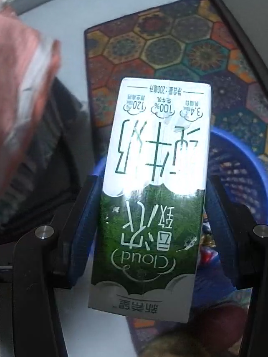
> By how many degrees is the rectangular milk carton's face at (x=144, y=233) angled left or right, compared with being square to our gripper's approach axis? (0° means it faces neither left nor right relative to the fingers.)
left by 5°
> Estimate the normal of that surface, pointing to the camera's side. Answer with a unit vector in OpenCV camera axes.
[-0.13, -0.07, -0.99]
